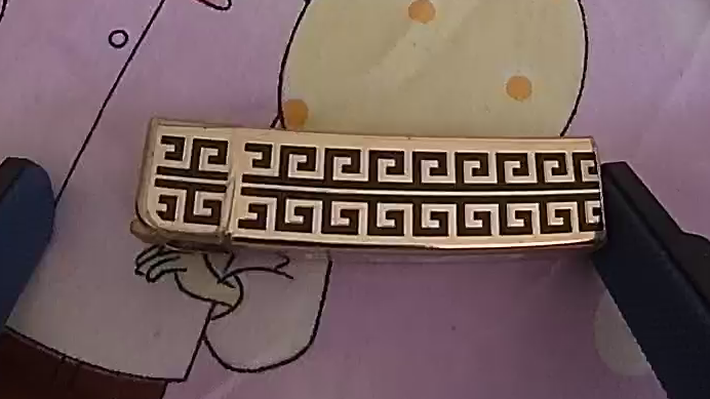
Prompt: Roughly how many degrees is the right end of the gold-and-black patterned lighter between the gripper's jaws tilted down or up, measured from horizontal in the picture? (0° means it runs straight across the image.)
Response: Down by 2 degrees.

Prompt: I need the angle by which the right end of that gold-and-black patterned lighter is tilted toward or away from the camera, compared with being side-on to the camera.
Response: Away by 9 degrees.

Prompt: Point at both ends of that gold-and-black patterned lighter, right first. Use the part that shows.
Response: (605, 193) and (136, 180)

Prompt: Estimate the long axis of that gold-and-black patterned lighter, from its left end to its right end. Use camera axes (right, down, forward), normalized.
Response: (0.99, 0.04, 0.12)

